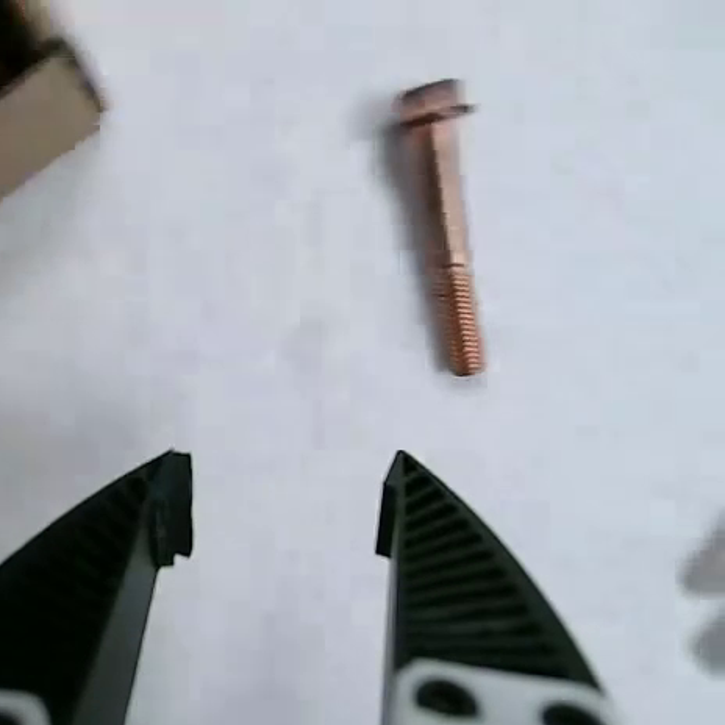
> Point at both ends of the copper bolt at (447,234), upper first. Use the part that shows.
(427,85) and (465,376)
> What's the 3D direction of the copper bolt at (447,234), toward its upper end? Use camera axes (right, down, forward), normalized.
x=-0.15, y=-0.97, z=-0.17
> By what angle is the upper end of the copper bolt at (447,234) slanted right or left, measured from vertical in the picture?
Left by 8°
